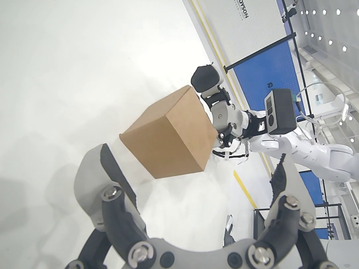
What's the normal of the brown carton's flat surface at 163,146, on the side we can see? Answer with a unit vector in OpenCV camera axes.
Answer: [-0.34, 0.58, -0.74]
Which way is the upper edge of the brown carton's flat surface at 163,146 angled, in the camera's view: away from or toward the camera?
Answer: toward
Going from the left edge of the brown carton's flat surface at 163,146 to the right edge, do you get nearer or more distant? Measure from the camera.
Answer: nearer
